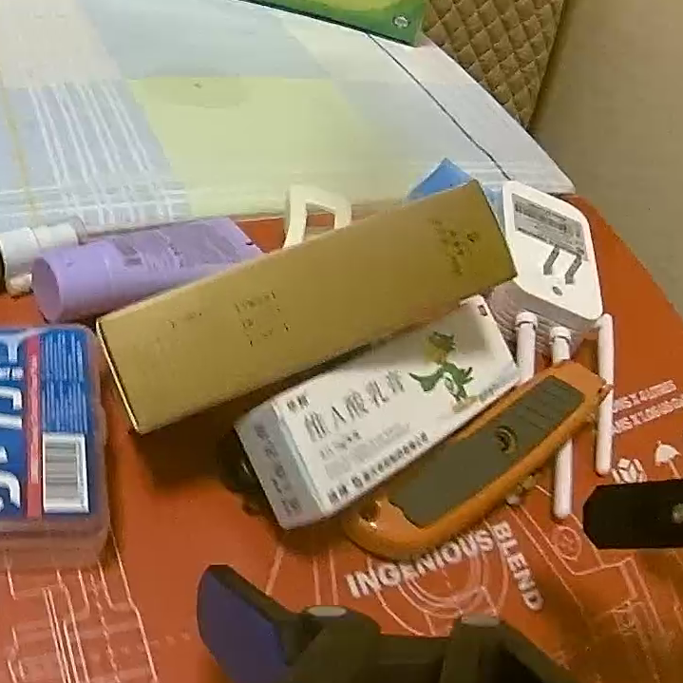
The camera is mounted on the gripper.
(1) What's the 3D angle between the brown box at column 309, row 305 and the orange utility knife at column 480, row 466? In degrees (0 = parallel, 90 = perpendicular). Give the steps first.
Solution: Ends: right column 499, row 228; left column 116, row 383
Axis, left to right (right, down, forward): x=0.87, y=-0.36, z=0.35
Other ends: right column 594, row 369; left column 358, row 556
Other axis, left to right: x=0.74, y=-0.41, z=0.53
Result: 13°
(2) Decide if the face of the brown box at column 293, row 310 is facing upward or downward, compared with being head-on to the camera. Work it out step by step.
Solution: Normal (right, down, forward): x=0.32, y=-0.15, z=-0.94
Result: upward
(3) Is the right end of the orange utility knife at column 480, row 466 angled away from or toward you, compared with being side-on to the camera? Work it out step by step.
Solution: Ends: right column 594, row 369; left column 358, row 556
Axis, left to right (right, down, forward): x=0.74, y=-0.41, z=0.53
Result: away from me
